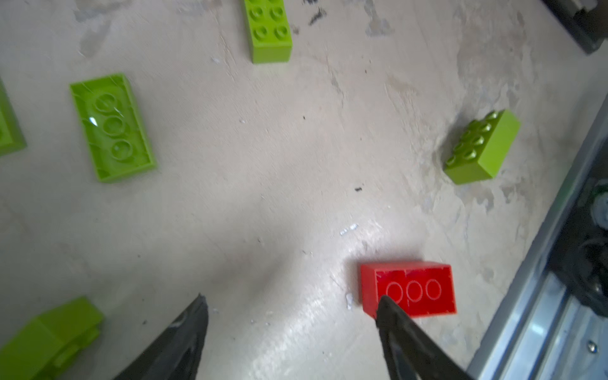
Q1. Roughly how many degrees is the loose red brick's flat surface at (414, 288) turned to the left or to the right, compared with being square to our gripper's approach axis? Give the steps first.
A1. Normal (right, down, forward): (0.23, -0.18, -0.96)
Fingers: (-0.06, -0.47, 0.88)
Result: 12° to the right.

